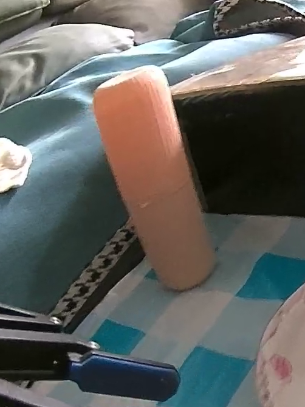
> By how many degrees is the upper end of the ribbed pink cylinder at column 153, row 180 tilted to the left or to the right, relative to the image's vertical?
19° left
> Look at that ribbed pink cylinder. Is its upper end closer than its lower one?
yep
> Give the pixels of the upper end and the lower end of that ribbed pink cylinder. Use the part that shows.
column 121, row 73 and column 193, row 286
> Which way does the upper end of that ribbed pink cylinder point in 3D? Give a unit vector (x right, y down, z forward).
(-0.35, -0.85, -0.38)
